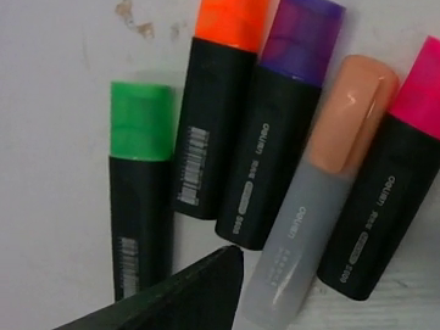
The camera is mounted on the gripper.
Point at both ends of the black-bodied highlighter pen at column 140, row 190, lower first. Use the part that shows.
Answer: column 141, row 297 and column 140, row 83
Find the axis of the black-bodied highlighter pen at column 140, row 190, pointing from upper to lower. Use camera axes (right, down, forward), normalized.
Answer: [-0.03, 0.99, 0.15]
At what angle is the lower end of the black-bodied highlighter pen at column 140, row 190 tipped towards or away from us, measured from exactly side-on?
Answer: 12° away
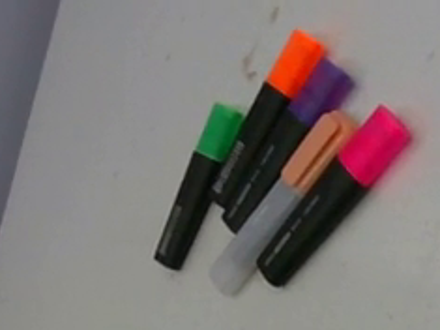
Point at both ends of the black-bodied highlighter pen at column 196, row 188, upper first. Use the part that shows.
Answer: column 231, row 106 and column 164, row 265
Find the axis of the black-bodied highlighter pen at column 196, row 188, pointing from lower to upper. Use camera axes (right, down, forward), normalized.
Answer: [0.42, -0.91, 0.02]
